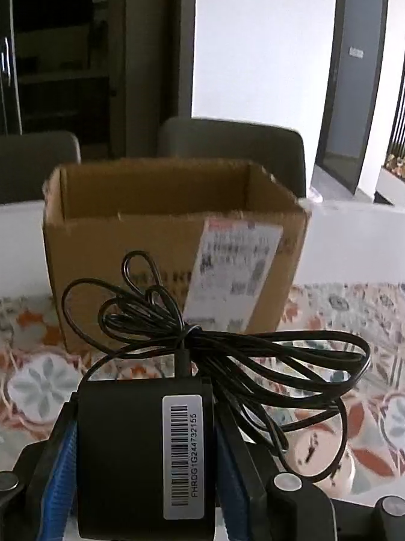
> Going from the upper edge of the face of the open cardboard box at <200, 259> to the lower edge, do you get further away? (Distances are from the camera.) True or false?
True.
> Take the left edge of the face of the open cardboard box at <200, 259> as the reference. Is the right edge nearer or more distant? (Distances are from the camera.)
More distant.
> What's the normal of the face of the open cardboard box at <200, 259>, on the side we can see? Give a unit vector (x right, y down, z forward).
[0.22, 0.58, -0.79]
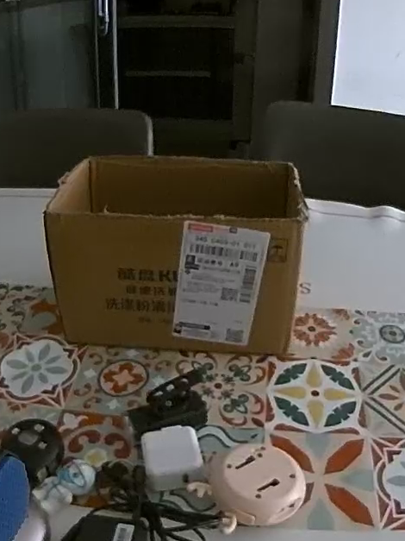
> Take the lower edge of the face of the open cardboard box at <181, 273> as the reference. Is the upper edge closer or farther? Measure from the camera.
Closer.
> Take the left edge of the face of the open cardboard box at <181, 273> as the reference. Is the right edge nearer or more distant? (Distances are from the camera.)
Nearer.
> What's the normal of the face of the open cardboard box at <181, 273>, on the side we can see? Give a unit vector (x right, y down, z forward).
[-0.11, 0.54, -0.84]
